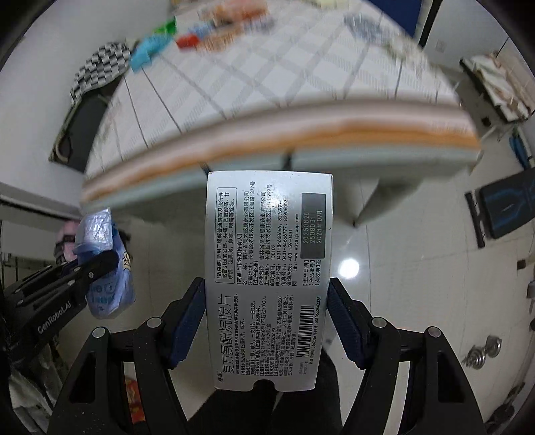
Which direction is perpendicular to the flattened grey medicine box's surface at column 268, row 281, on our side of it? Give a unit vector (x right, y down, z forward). [0.01, -0.05, -1.00]
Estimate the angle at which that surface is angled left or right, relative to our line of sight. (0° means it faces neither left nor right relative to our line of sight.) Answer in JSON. {"direction": "right", "degrees": 1}
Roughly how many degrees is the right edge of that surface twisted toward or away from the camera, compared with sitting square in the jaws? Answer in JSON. {"direction": "none", "degrees": 0}
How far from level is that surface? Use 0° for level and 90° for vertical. 17°
